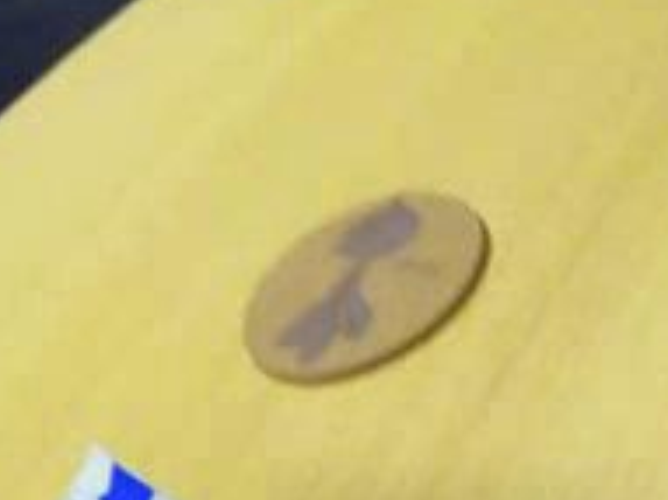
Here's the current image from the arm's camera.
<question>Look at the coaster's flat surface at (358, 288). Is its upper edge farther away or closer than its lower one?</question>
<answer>farther away</answer>
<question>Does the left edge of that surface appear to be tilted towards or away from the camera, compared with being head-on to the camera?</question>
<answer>away</answer>
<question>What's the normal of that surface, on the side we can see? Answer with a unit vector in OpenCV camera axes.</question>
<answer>[-0.44, -0.72, -0.54]</answer>
